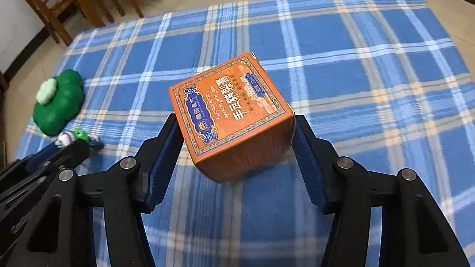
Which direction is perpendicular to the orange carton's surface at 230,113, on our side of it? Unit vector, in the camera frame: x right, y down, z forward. x=-0.17, y=-0.36, z=-0.92
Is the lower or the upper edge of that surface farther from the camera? Upper
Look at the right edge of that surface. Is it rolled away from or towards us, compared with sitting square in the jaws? Towards
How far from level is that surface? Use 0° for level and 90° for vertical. 4 degrees
